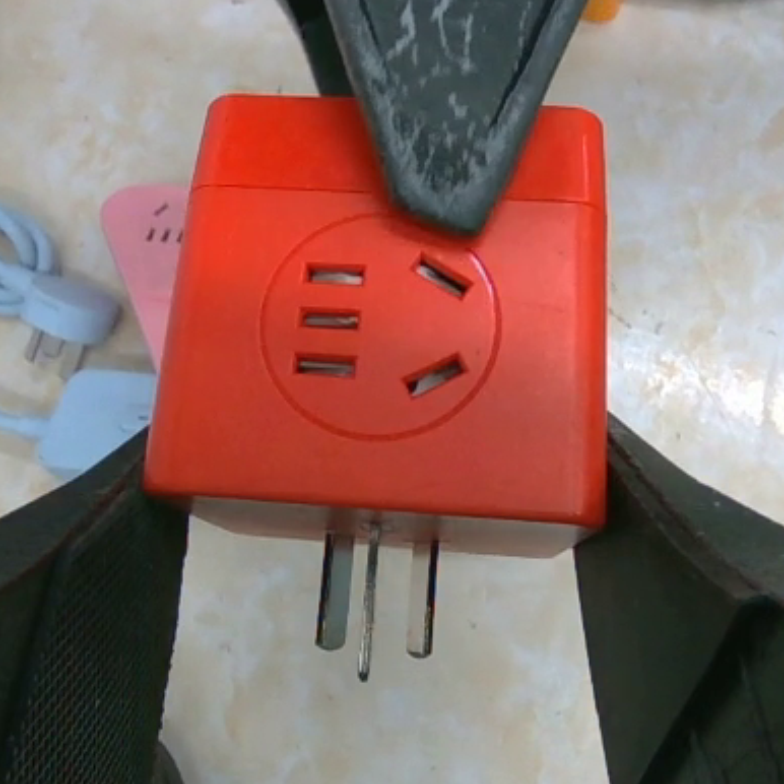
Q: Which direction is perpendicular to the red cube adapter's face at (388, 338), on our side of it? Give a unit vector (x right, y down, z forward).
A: x=-0.04, y=-0.24, z=-0.97
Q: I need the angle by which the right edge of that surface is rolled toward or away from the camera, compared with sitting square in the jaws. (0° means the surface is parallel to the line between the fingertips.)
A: Toward the camera by 3°
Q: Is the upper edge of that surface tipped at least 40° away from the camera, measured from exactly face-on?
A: No
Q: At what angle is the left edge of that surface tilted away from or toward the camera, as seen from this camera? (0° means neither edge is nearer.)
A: Away from the camera by 3°
